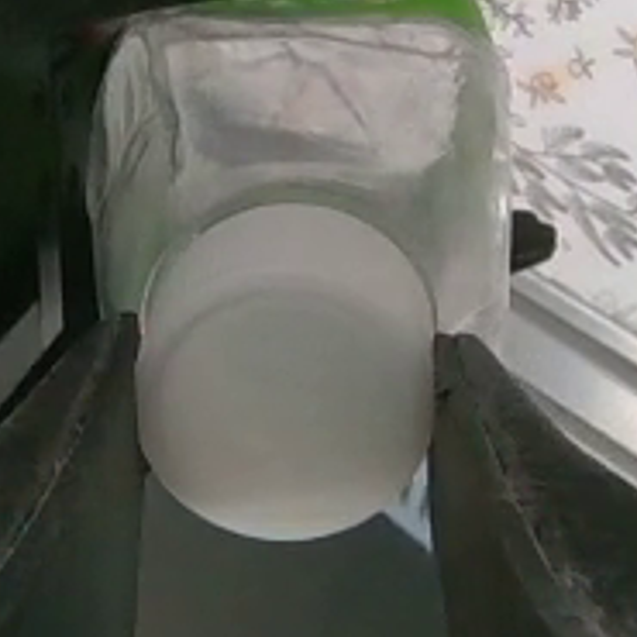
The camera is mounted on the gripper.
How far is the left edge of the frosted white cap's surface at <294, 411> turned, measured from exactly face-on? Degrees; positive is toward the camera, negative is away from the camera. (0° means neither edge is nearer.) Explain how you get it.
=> Normal (right, down, forward): [-0.03, 0.36, -0.93]
Result: -3
